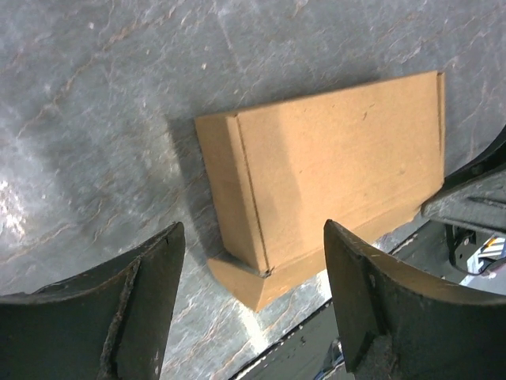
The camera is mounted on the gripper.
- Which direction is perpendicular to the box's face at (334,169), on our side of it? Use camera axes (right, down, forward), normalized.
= x=0.48, y=0.12, z=-0.87
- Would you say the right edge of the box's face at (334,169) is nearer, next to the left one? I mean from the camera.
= nope
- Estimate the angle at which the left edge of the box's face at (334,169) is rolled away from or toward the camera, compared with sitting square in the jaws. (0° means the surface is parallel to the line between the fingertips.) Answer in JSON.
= {"direction": "toward", "degrees": 30}
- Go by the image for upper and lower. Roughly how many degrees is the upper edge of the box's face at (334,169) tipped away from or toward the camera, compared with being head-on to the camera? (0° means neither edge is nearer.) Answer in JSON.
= {"direction": "toward", "degrees": 6}
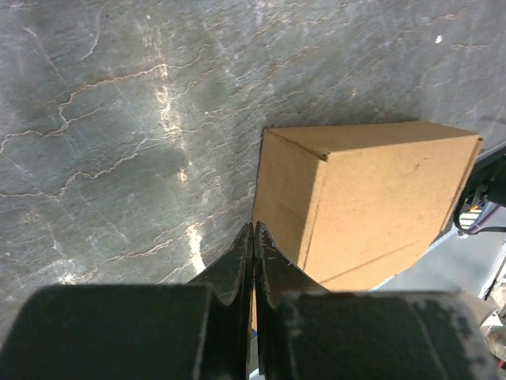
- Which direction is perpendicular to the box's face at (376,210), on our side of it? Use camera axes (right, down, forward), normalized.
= x=0.53, y=0.41, z=-0.74
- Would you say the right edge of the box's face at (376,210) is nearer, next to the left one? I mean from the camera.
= nope
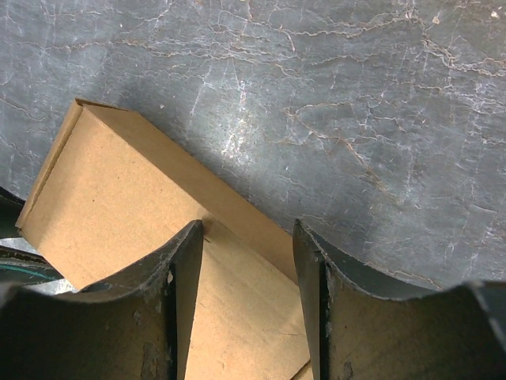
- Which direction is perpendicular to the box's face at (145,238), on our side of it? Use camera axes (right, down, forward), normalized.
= x=-0.25, y=0.09, z=-0.96
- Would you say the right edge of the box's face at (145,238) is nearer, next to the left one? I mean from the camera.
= yep
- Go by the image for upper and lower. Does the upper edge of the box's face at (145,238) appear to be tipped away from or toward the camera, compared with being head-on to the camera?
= toward
